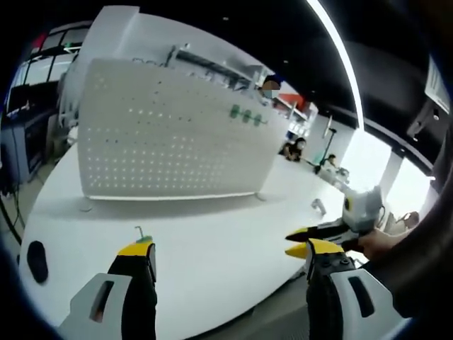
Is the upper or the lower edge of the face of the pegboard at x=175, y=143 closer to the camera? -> Upper
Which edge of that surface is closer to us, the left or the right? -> Left
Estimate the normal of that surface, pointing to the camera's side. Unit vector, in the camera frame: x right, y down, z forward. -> (0.51, 0.48, -0.71)
